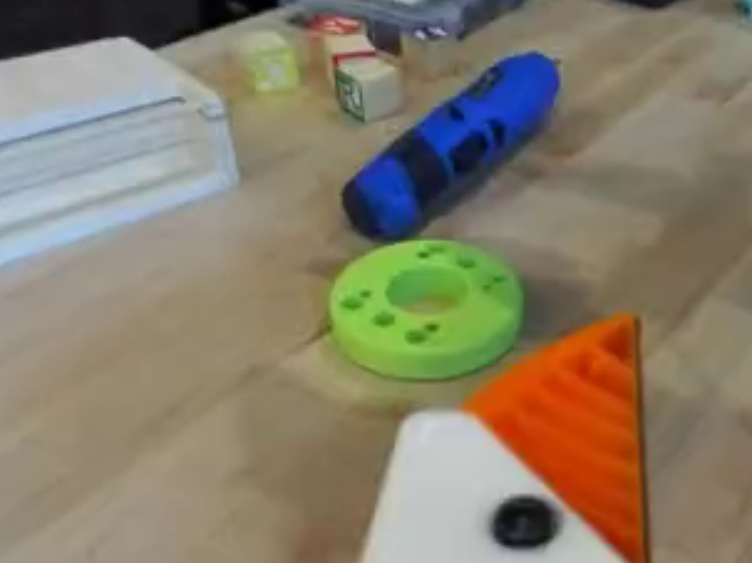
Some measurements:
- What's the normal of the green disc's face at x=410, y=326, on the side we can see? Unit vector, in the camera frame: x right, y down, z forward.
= [-0.06, -0.79, -0.60]
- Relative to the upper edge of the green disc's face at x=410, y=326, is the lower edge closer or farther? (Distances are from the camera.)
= closer
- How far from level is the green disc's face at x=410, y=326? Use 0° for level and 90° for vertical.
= 1 degree
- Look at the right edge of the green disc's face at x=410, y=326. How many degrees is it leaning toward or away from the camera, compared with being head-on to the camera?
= 4 degrees toward
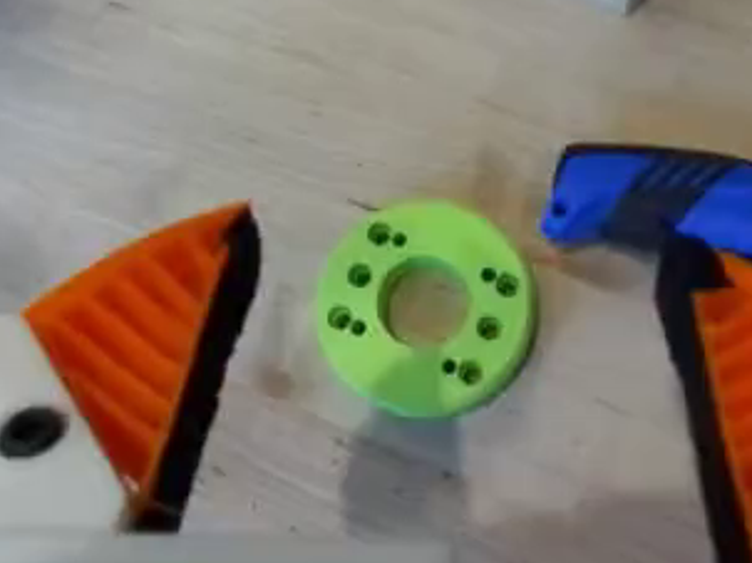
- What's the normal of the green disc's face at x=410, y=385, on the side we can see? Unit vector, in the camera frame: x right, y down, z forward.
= [-0.15, -0.25, -0.96]
